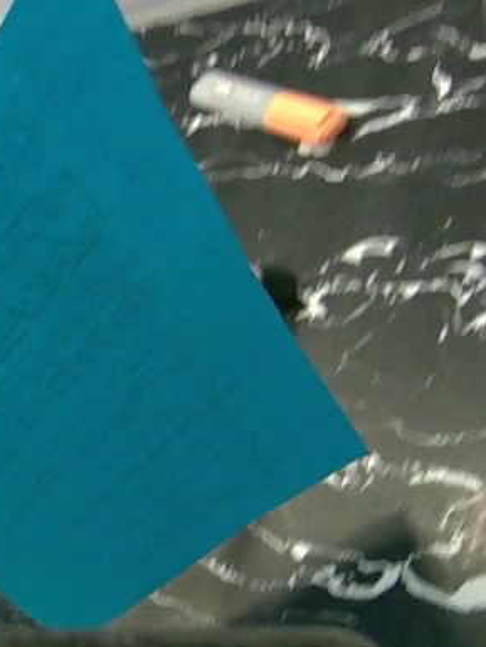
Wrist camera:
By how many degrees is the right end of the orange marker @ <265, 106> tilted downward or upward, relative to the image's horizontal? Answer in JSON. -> {"direction": "down", "degrees": 19}
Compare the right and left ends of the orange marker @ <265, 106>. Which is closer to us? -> right
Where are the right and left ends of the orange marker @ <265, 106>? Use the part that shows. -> <341, 132> and <193, 81>
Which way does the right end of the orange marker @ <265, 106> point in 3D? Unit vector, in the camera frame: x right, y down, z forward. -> (0.64, 0.48, -0.60)
